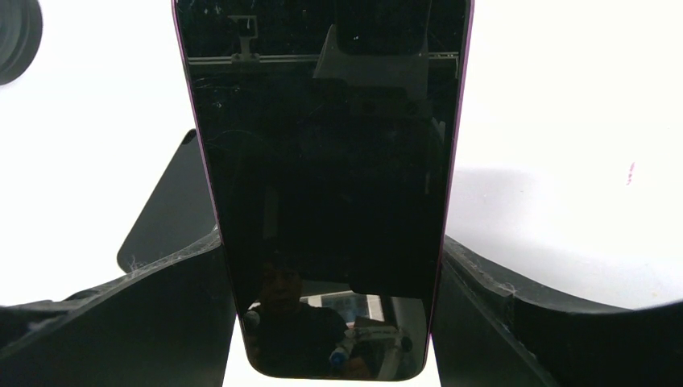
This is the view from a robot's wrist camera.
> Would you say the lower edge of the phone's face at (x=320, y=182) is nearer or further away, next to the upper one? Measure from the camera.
further away
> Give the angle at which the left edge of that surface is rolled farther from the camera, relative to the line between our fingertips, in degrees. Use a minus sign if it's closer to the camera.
2
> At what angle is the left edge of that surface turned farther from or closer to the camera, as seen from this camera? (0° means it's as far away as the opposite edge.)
5° farther
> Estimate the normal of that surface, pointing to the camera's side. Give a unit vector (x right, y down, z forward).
(-0.02, 0.41, -0.91)
